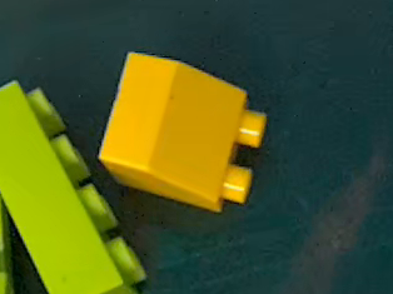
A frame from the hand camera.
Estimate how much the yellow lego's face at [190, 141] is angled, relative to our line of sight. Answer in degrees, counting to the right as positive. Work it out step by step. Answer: Normal (right, down, forward): (0.63, -0.03, -0.77)
Result: 39
